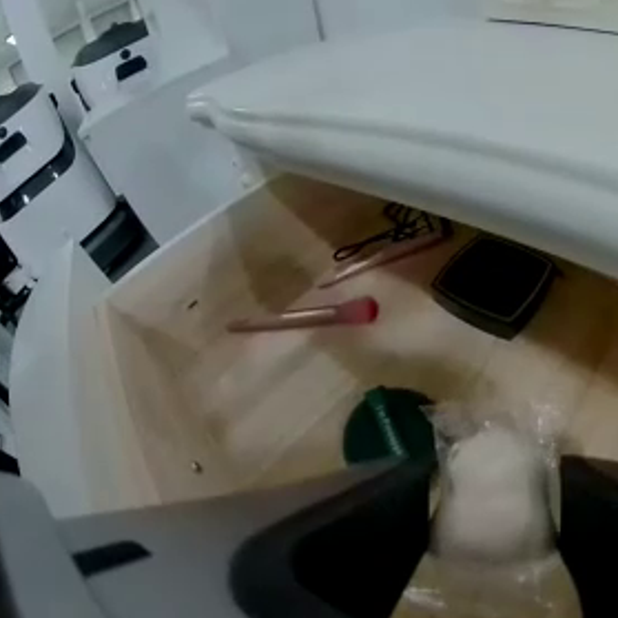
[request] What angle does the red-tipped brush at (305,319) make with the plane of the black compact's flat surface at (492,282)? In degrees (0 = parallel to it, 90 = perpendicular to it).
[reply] 2 degrees
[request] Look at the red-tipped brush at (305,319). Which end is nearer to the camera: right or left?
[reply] right
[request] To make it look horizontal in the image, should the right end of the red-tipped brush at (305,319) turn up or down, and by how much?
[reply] turn it down by 8 degrees
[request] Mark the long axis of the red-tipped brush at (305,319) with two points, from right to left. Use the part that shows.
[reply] (378,308) and (227,329)
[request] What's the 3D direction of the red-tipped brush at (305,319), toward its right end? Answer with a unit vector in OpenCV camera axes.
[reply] x=0.88, y=-0.13, z=-0.45
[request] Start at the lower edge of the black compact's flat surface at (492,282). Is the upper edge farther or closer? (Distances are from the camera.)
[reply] farther
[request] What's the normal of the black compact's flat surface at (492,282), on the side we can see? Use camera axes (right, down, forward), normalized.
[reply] x=-0.47, y=-0.52, z=-0.71
